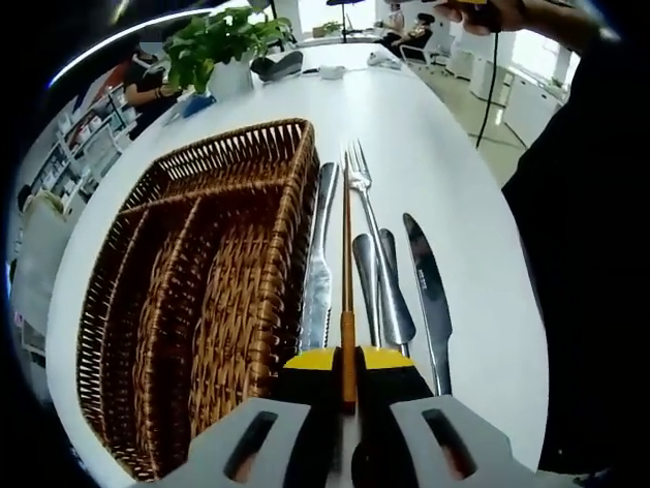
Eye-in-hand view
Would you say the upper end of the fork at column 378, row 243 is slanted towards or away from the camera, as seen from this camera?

Away.

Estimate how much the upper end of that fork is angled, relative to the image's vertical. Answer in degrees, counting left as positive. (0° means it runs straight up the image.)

15

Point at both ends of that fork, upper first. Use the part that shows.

column 348, row 143 and column 401, row 344

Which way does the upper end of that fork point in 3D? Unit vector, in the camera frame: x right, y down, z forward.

[-0.10, -0.83, 0.54]

